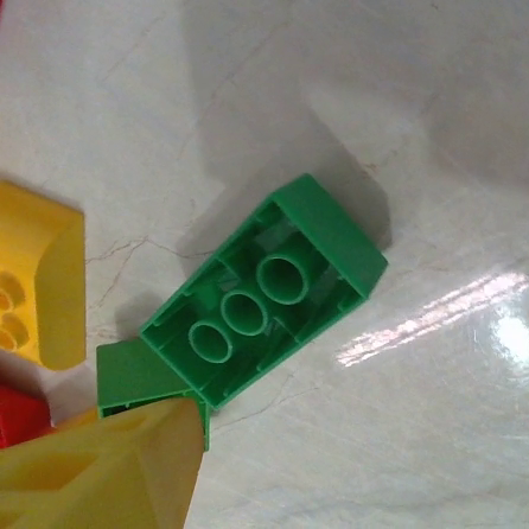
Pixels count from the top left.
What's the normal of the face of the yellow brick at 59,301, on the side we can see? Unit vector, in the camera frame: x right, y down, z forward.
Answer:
(0.83, 0.41, -0.39)
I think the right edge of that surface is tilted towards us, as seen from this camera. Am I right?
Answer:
No
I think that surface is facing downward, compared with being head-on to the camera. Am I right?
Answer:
Yes
